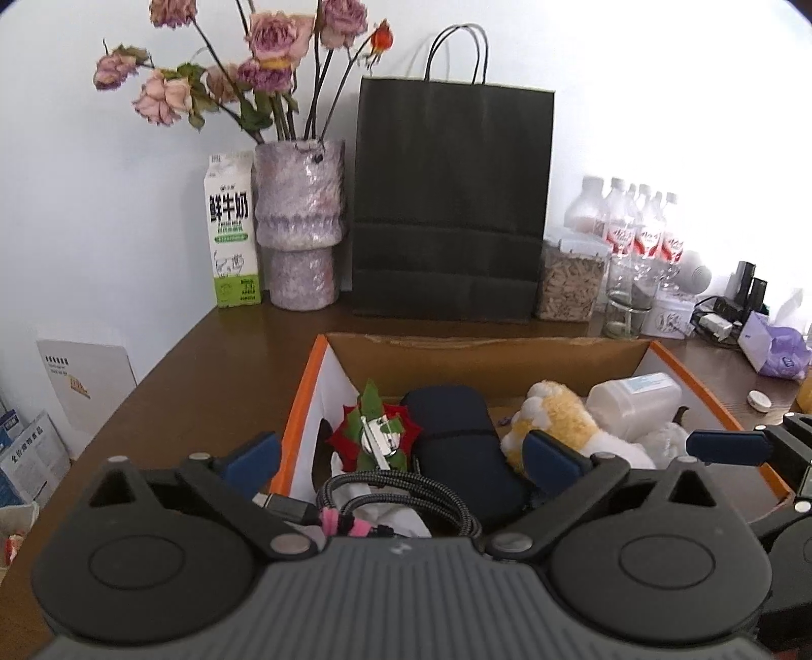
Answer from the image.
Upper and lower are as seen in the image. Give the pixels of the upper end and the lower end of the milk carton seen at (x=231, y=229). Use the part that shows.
(x=225, y=153) and (x=241, y=305)
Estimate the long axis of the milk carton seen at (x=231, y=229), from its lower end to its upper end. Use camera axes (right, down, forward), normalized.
(0.01, -0.91, -0.42)
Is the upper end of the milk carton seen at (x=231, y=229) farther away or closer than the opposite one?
Closer.
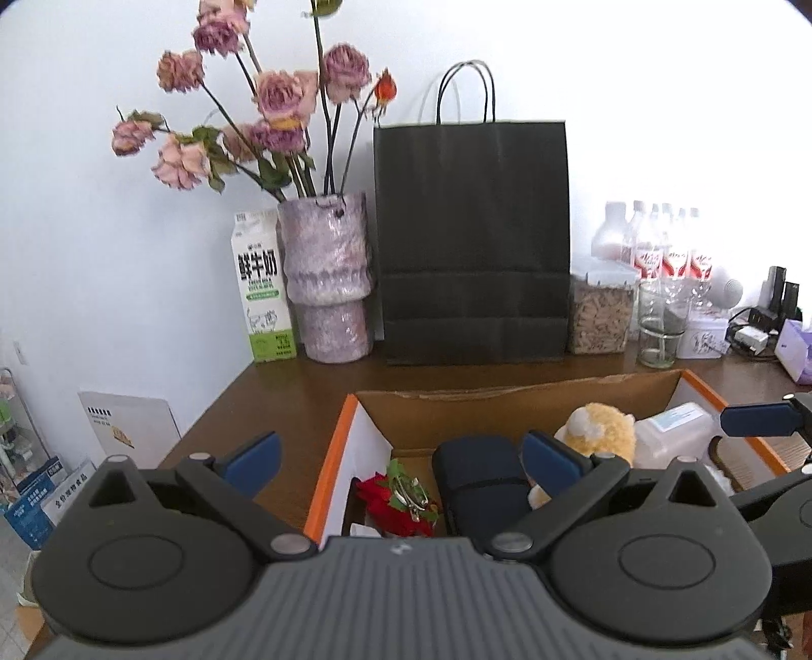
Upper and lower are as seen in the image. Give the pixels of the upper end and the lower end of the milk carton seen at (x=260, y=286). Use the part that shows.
(x=248, y=211) and (x=277, y=360)
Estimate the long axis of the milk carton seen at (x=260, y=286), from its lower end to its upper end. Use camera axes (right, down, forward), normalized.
(-0.11, -0.94, -0.32)
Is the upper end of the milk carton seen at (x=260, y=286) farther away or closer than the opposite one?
Closer.
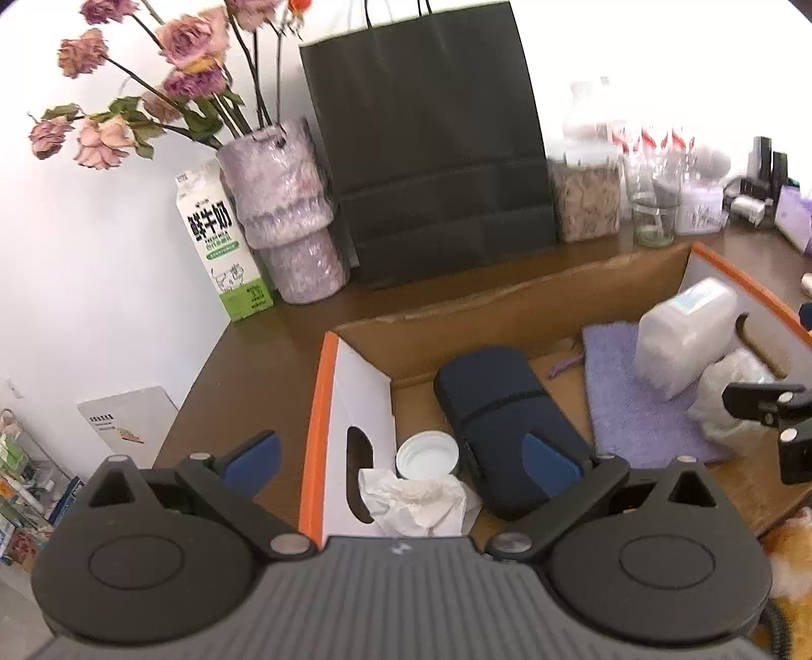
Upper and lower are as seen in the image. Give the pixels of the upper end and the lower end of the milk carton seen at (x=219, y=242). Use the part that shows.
(x=189, y=169) and (x=253, y=315)
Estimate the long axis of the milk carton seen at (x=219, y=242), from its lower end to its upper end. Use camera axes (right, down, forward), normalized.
(-0.25, -0.82, -0.52)
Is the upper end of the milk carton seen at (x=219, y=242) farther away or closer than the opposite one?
Closer.
